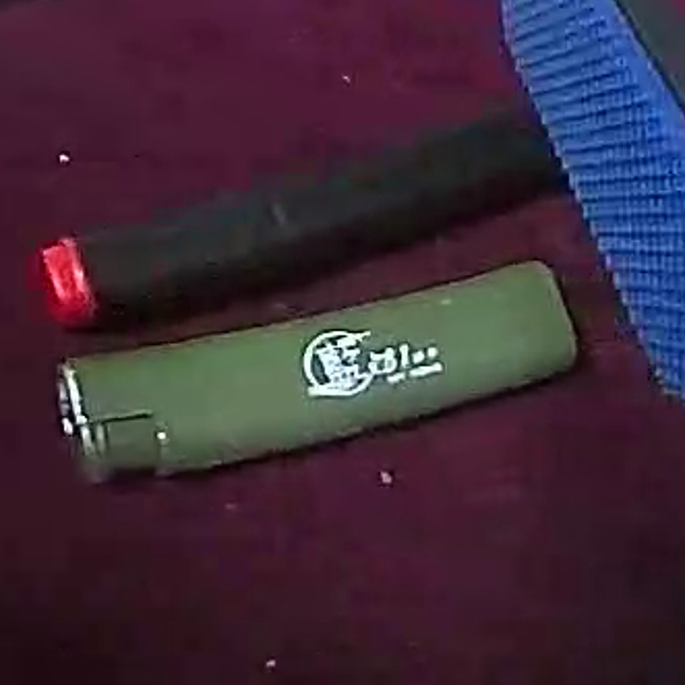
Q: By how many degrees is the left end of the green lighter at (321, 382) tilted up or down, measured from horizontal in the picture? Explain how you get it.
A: Ends: left (65, 431); right (572, 310)
Result: down by 13 degrees
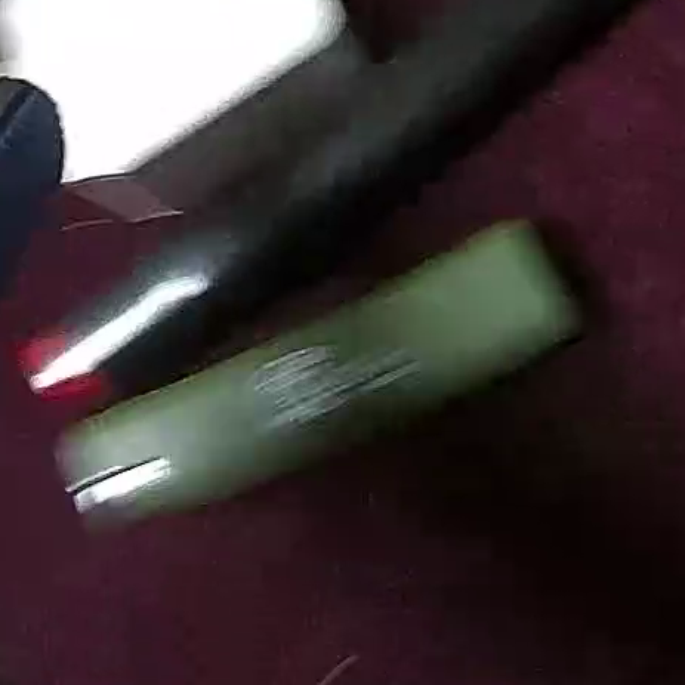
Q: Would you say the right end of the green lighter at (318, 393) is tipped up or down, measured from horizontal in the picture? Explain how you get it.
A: Ends: right (559, 271); left (68, 487)
Result: up
